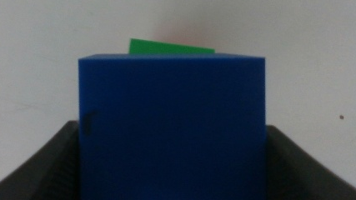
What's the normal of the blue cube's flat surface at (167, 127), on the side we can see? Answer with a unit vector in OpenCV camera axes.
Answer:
[0.14, 0.07, -0.99]
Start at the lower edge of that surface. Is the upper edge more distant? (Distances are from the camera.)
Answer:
No.
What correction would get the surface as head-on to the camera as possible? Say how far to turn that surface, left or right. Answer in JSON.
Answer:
{"turn": "left", "degrees": 7}
